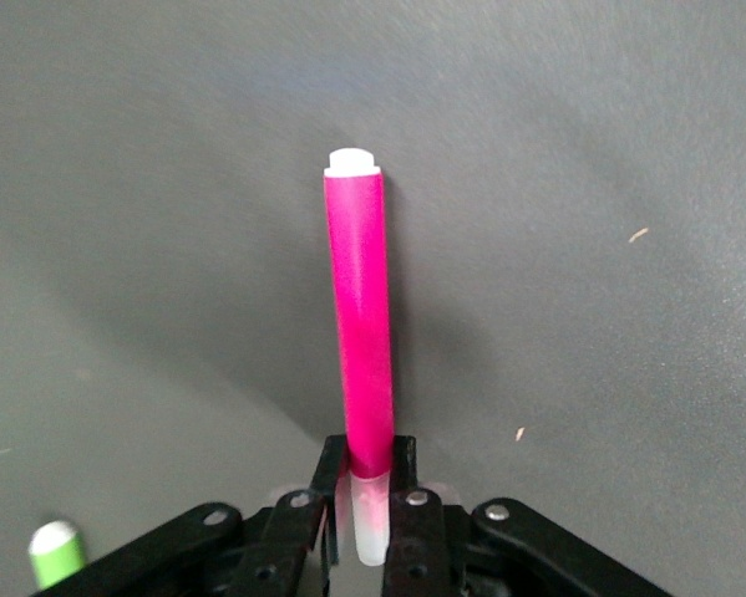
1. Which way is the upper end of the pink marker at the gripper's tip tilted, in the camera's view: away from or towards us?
towards
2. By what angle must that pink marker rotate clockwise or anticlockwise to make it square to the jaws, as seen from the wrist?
turn it 1 degree clockwise
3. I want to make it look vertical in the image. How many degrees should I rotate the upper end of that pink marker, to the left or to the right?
turn it 4 degrees right
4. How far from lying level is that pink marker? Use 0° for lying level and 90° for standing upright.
1 degree
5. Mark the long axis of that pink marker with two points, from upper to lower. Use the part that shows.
(349, 148) and (377, 565)
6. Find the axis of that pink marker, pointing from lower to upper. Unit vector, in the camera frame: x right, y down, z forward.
[-0.05, -0.95, -0.31]
